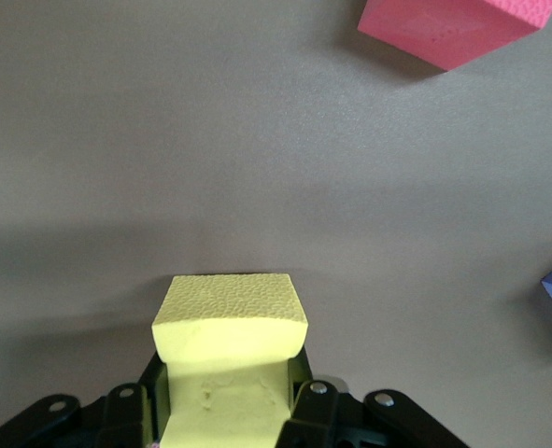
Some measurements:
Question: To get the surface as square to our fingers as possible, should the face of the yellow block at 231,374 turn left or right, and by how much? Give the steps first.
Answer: Normal (right, down, forward): [0.12, 0.12, -0.99]
Fingers: [-0.07, -0.11, 0.99]
Result: turn it 3° left

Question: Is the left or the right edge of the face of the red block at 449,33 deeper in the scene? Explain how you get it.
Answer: Normal (right, down, forward): [-0.35, 0.93, 0.07]
Result: left

